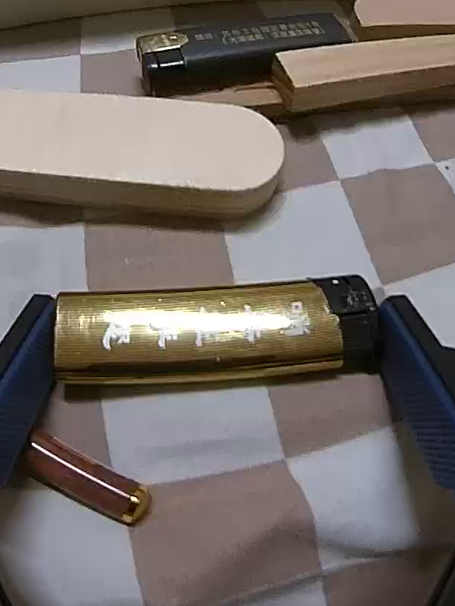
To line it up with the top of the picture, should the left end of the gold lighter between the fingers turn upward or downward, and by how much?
Turn it up by 4°.
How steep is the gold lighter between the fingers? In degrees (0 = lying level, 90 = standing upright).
1°.
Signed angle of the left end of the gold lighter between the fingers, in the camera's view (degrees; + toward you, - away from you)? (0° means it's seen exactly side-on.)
4
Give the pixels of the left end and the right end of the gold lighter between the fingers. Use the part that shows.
column 52, row 342 and column 377, row 321
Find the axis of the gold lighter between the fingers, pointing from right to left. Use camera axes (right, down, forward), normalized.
x=-0.99, y=0.06, z=-0.09
